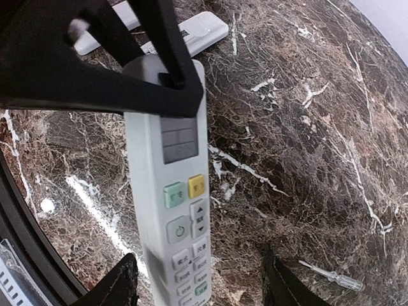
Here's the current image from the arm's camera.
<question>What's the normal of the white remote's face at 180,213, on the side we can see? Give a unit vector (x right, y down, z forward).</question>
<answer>[0.72, 0.09, -0.69]</answer>
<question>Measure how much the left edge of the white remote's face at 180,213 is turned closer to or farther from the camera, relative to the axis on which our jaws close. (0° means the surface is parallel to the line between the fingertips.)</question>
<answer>closer to the camera by 45°</answer>
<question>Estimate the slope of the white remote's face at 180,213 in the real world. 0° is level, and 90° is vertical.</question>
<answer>43°</answer>
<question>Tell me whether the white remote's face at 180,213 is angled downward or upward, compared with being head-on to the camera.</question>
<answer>downward</answer>
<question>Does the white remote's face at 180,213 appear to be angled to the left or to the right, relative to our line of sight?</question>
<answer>to the right</answer>
